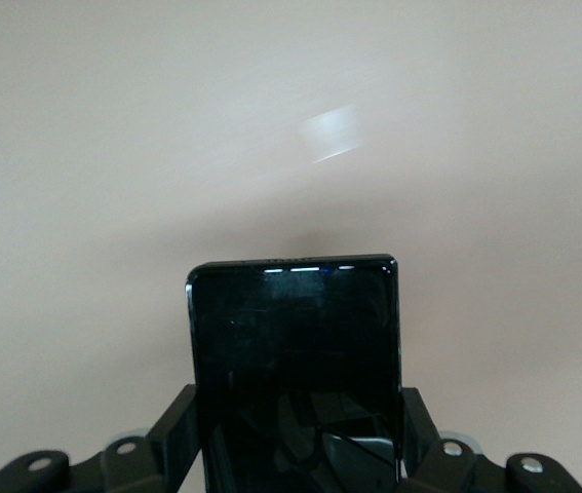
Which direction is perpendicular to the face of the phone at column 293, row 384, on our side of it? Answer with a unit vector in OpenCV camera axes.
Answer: (-0.13, 0.08, -0.99)
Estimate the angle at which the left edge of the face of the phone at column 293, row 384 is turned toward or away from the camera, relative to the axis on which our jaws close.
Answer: away by 2 degrees
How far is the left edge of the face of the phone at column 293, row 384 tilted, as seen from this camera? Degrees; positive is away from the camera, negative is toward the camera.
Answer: 8
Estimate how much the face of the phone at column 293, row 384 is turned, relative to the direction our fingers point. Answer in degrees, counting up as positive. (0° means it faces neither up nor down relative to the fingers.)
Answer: 0
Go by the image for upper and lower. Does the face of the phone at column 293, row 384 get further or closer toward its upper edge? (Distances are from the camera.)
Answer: closer
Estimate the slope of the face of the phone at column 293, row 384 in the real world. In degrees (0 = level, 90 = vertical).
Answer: 11 degrees
